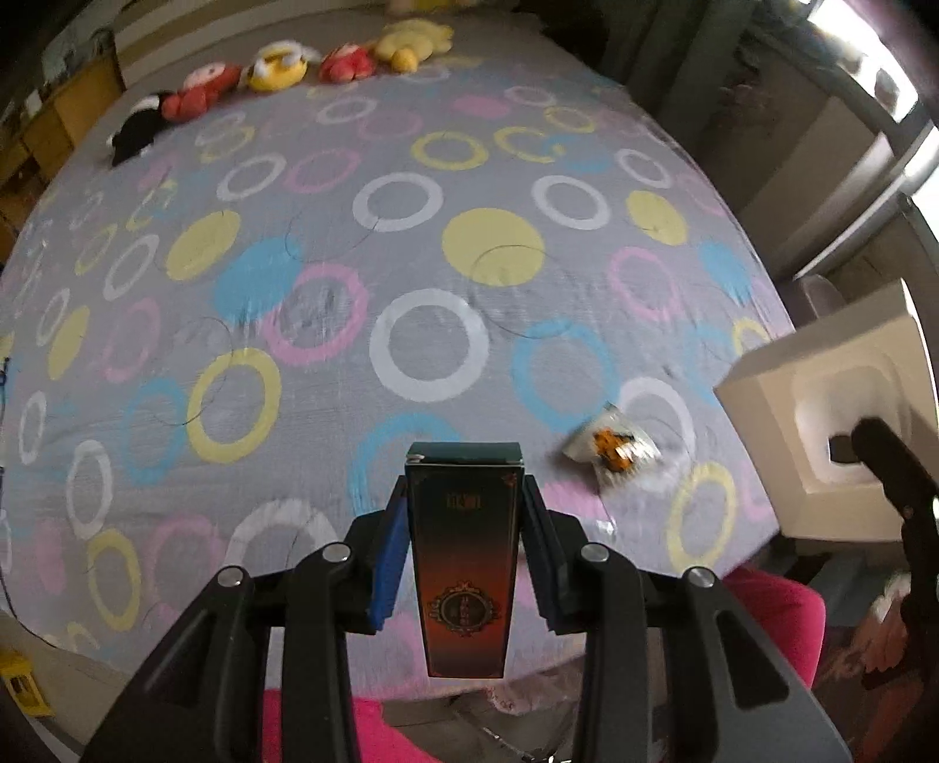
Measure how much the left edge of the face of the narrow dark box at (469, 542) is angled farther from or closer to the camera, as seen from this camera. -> Farther from the camera by 3°.
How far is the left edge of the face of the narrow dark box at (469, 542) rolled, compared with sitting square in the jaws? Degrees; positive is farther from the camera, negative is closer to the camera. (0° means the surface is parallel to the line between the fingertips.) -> 4
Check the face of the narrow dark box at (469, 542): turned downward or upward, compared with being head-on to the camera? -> Downward.
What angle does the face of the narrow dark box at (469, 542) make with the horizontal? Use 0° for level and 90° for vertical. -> 27°.
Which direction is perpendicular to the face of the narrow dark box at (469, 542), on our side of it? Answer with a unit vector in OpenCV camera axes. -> [-0.04, 0.07, -1.00]
